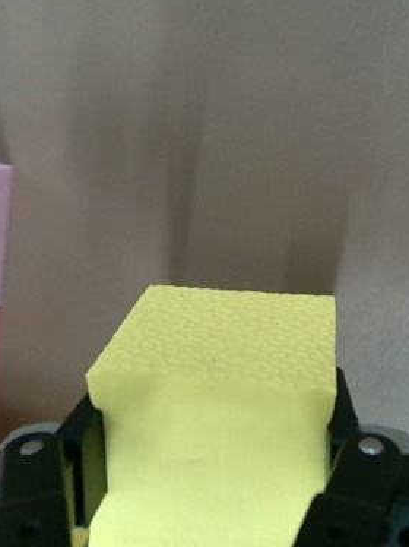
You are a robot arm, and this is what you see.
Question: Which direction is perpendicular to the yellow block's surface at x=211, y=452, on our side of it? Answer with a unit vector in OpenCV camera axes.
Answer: (-0.21, 0.33, -0.92)

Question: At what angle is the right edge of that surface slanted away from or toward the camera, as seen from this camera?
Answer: 13° toward the camera

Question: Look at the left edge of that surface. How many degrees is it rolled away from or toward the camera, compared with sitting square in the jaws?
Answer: 7° away from the camera

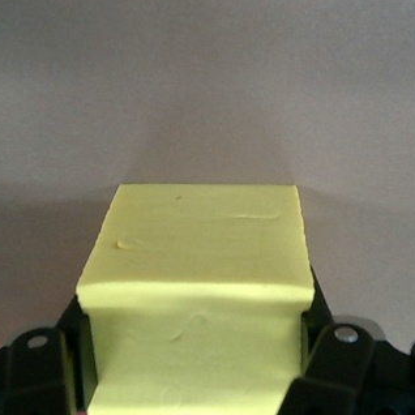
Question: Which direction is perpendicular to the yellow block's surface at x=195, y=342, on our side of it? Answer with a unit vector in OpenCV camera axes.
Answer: (-0.04, 0.37, -0.93)

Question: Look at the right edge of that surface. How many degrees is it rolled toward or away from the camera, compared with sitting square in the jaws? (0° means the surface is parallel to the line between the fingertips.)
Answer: 0°

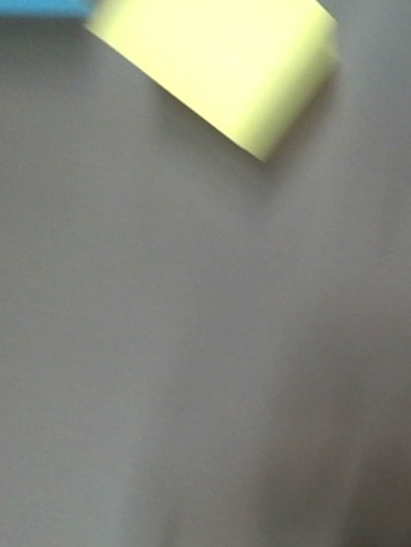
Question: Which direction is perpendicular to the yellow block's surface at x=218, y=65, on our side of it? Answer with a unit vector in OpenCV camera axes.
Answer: (-0.23, 0.10, -0.97)

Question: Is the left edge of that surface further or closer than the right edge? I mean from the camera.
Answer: Further

